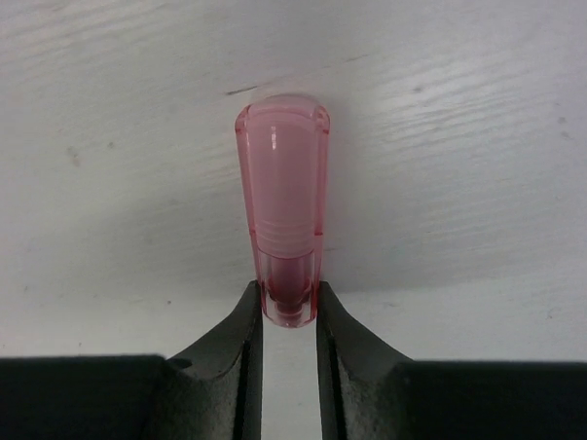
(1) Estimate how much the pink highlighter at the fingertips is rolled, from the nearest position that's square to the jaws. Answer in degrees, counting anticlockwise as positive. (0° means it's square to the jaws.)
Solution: 2
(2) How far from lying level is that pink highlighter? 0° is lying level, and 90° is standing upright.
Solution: 1°.
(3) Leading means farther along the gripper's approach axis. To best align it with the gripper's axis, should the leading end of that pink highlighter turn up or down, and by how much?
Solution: Turn it 70° down.
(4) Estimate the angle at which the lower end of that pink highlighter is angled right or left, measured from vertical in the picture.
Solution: 3° right.
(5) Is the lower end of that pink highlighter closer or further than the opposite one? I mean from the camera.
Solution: Further.
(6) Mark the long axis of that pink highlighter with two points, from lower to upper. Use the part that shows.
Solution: column 291, row 327 and column 279, row 95
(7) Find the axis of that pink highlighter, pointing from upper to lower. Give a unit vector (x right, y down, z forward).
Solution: (0.04, 0.88, 0.47)
